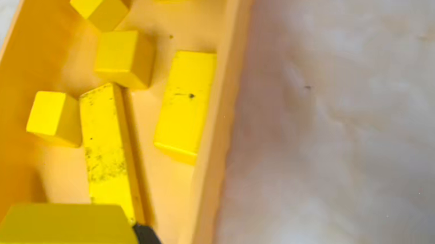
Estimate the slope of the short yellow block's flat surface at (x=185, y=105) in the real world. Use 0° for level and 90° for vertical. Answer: 1°
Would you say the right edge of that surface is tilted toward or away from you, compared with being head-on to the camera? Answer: Toward
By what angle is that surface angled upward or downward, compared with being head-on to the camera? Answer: Up by 21°
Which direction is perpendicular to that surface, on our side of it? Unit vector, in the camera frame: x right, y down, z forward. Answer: [-0.26, -0.31, -0.92]
